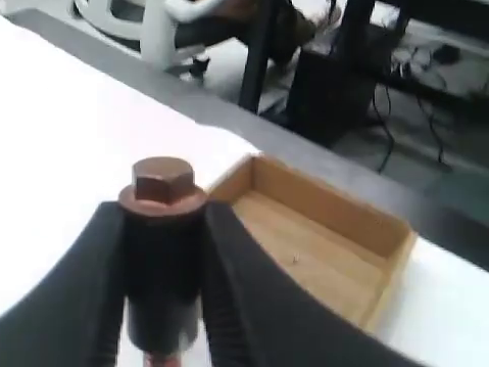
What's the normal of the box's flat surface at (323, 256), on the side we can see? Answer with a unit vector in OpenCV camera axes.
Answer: (0.15, -0.75, -0.64)
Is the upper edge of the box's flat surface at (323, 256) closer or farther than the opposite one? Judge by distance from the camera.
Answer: Farther
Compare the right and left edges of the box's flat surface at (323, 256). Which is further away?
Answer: The right edge
